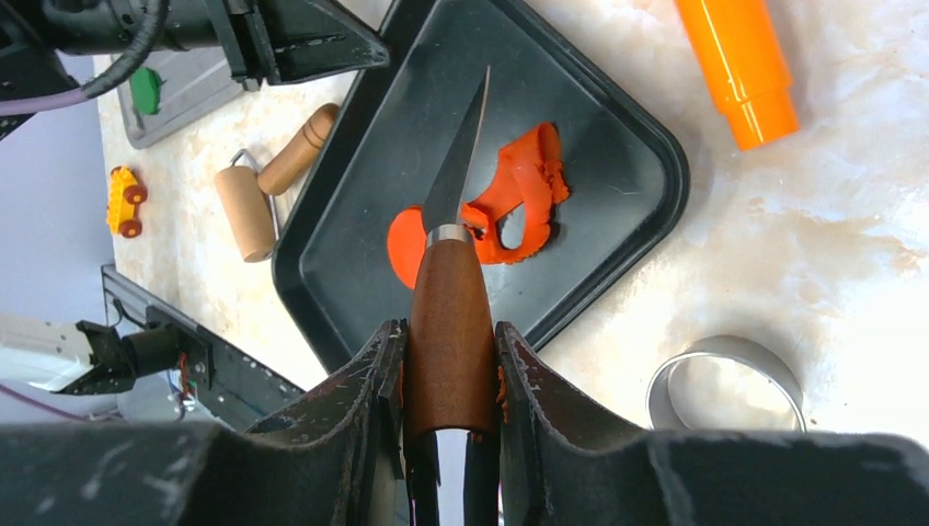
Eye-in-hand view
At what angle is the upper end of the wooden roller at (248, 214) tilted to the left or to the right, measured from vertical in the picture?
To the left by 19°.
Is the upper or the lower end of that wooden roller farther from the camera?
The upper end.
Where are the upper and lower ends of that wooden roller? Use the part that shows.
(231, 166) and (263, 259)
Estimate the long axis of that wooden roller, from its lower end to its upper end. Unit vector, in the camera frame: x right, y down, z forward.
[-0.38, -0.91, 0.15]
